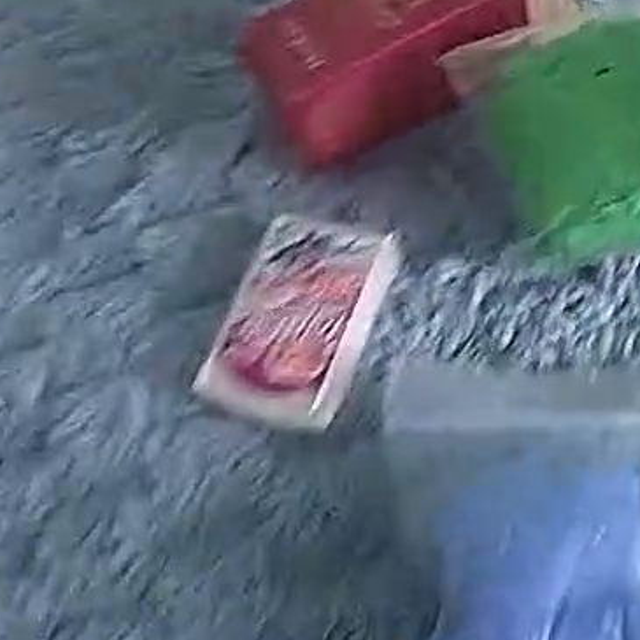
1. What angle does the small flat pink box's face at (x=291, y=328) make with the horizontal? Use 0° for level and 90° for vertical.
3°
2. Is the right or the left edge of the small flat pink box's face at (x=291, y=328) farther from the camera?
The left edge
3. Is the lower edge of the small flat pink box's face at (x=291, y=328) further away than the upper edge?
No
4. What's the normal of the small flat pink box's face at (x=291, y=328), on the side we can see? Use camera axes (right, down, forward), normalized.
x=-0.26, y=-0.45, z=-0.86
